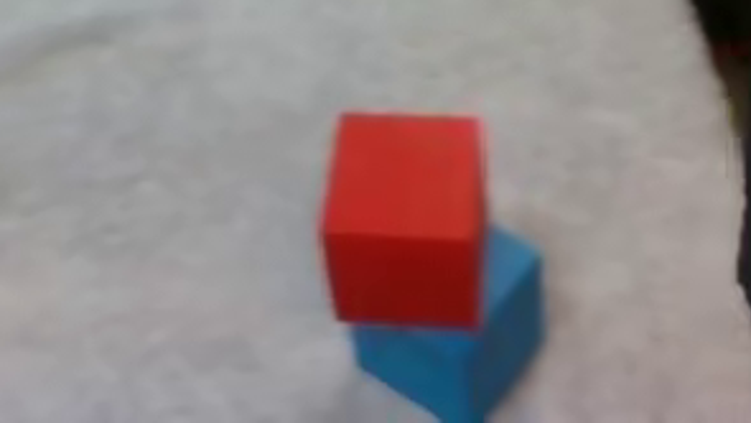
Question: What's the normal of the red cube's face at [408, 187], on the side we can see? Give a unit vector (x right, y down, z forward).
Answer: (-0.12, -0.58, -0.81)

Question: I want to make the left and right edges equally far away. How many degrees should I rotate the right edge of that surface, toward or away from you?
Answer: Turn it 8 degrees away from me

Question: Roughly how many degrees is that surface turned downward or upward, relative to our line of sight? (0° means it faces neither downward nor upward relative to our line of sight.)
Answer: 37 degrees up

